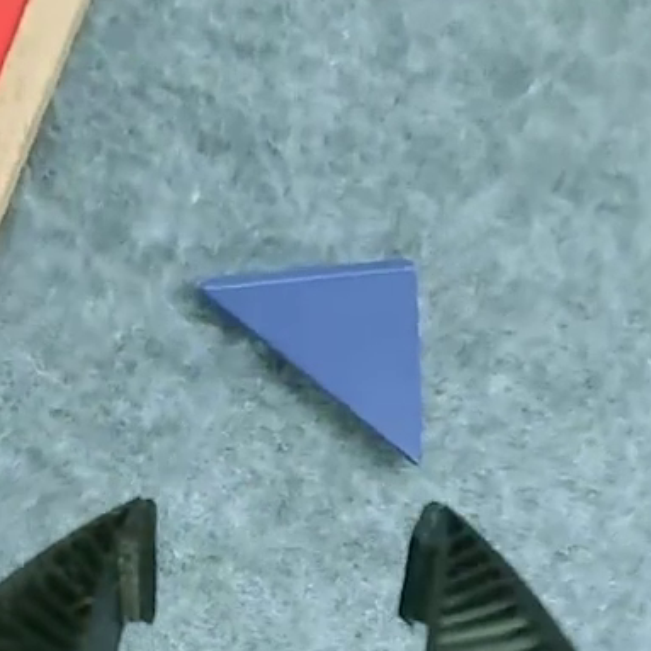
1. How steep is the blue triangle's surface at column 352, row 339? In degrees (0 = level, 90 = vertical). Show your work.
Normal (right, down, forward): [0.21, 0.16, -0.96]
Up: [0.19, 0.17, -0.97]
Result: 1 degree.
